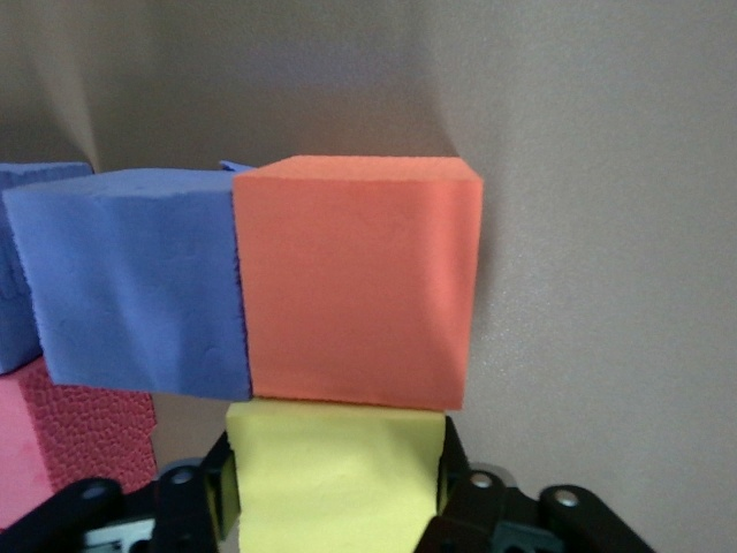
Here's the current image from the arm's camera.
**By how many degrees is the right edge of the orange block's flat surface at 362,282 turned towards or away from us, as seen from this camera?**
7° towards

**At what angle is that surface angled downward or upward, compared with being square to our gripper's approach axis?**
15° down

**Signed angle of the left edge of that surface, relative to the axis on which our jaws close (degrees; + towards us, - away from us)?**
-6

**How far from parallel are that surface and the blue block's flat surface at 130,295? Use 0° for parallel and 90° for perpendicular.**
2°

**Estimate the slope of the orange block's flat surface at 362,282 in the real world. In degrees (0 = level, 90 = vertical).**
1°

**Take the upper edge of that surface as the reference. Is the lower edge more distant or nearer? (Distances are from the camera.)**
more distant

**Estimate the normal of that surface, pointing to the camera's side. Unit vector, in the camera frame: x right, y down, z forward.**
x=-0.10, y=0.34, z=-0.94

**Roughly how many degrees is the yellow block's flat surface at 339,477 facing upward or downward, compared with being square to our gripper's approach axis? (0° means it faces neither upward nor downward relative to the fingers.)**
9° down

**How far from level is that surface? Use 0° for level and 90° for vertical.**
6°

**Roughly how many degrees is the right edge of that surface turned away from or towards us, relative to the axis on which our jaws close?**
2° towards

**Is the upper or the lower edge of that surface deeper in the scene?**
lower

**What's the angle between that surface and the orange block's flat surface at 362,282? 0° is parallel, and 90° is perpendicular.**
7°

